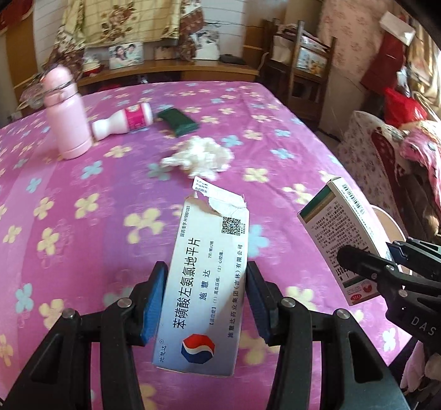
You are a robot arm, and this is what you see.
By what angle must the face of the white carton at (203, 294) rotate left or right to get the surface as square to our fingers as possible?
turn it left by 6°

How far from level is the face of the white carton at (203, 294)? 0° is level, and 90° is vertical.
6°

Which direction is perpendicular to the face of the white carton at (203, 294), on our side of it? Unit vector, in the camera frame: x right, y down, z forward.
x=0.17, y=-0.55, z=-0.82

